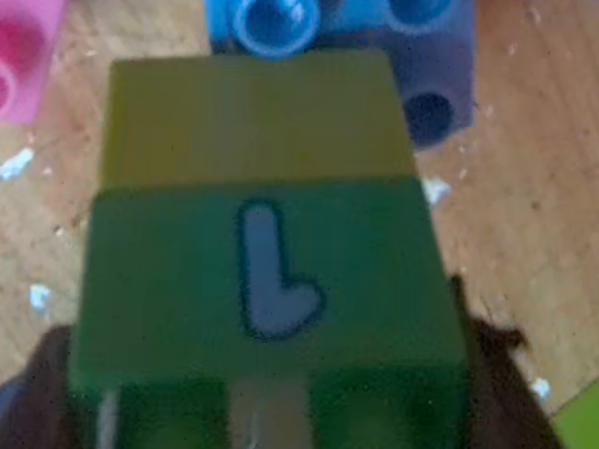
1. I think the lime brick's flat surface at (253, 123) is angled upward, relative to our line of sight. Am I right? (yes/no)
yes
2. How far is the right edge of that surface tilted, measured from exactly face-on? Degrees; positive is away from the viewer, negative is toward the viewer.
-3
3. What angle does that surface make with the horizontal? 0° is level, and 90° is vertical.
90°
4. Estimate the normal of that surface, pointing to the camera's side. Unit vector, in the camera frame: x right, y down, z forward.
[-0.01, -0.70, -0.71]
